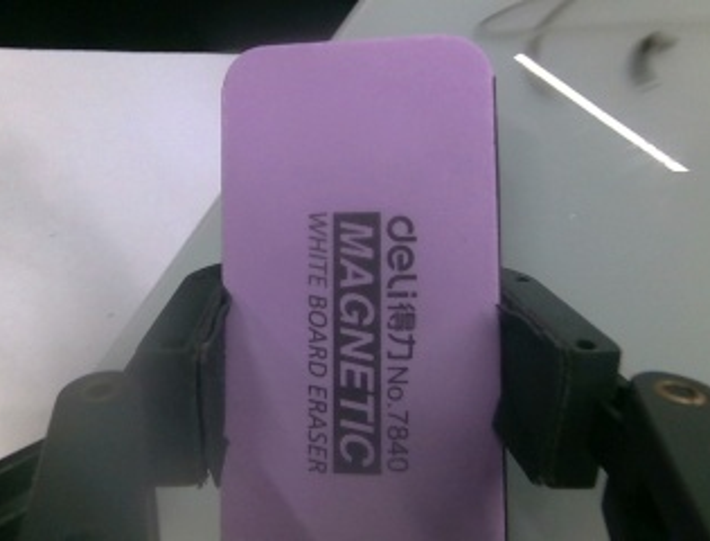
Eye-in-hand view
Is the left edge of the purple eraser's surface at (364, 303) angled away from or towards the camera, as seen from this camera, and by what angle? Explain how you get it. Normal (right, down, forward): [-0.03, -0.03, -1.00]
Result: Away by 1°
